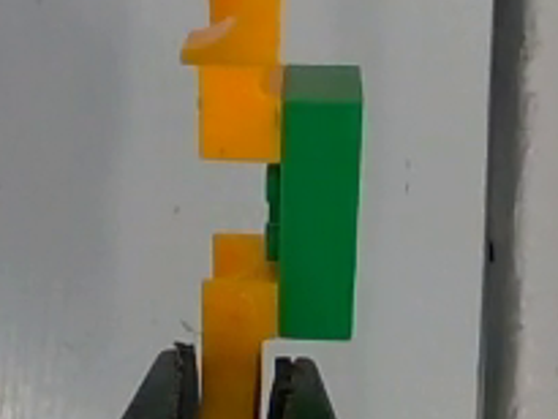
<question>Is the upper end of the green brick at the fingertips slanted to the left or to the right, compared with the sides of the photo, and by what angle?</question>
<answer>To the right by 3°</answer>
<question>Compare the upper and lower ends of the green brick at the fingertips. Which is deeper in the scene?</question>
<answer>The lower end</answer>
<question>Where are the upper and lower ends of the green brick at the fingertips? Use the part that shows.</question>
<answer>(x=323, y=65) and (x=311, y=339)</answer>
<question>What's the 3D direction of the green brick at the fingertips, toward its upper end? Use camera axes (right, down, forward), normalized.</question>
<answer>x=0.02, y=-0.91, z=-0.42</answer>
